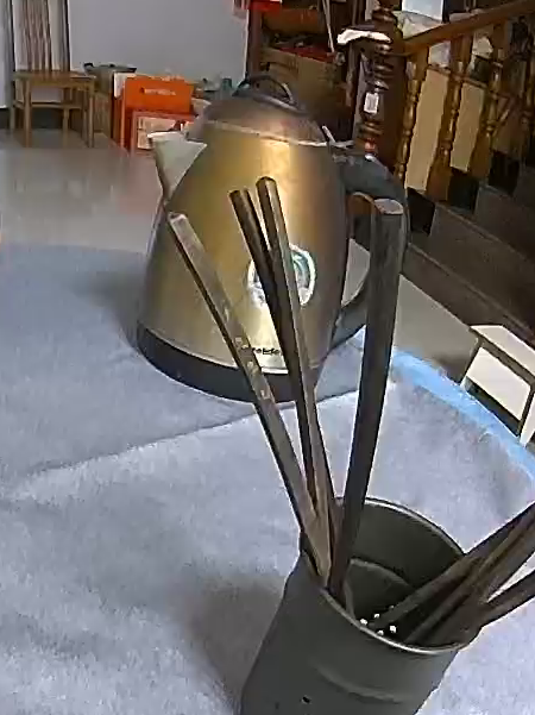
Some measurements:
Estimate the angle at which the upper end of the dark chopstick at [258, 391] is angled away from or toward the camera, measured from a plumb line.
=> Away from the camera by 5°.
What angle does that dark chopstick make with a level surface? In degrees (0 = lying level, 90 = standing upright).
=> 54°.
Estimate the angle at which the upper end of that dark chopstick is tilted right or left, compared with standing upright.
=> Left by 36°.
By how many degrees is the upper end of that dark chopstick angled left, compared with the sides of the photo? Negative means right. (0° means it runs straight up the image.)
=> 23
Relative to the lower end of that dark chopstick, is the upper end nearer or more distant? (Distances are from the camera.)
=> Nearer.
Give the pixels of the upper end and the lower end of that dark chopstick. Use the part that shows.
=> [173, 212] and [327, 577]
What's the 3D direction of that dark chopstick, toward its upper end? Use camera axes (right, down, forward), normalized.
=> x=-0.37, y=-0.89, z=-0.27
